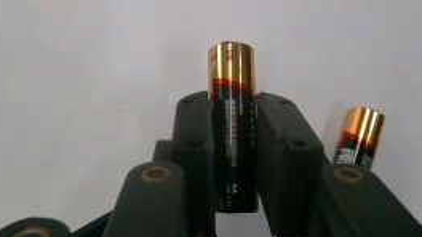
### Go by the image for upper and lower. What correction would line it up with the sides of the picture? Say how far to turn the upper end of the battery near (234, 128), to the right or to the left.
turn it to the right by 3 degrees

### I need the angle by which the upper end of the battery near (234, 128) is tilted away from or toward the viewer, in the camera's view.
away from the viewer by 9 degrees

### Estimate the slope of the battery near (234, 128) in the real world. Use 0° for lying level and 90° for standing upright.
3 degrees

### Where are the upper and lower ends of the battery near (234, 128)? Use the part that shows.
(229, 41) and (238, 212)

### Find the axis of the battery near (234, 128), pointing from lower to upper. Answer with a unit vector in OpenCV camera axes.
(-0.04, -0.98, 0.18)

